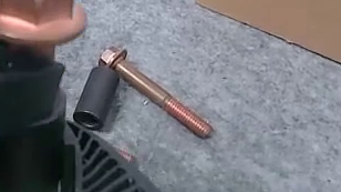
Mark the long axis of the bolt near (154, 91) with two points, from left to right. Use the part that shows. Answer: (103, 50) and (209, 135)
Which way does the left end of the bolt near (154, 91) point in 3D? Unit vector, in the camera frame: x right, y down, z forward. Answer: (-0.77, -0.62, 0.16)
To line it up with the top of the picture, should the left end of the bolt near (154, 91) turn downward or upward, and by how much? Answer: Turn it 39 degrees down.
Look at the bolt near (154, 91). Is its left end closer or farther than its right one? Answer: Farther.
